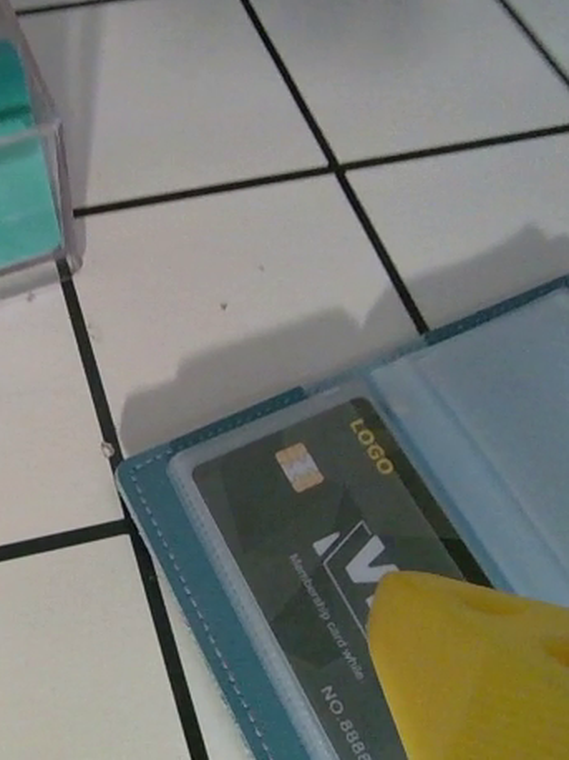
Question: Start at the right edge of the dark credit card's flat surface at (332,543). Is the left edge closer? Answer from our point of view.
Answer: yep

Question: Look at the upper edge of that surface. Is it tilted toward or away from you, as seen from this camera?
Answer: away from me

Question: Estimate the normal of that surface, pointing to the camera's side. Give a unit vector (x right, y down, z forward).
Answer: (0.33, -0.41, -0.85)

